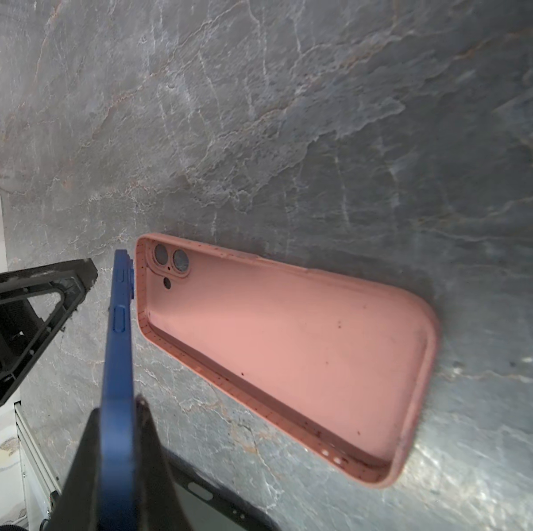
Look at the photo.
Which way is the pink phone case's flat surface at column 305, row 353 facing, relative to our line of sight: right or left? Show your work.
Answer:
Normal (right, down, forward): x=-0.48, y=0.17, z=-0.86
Result: left
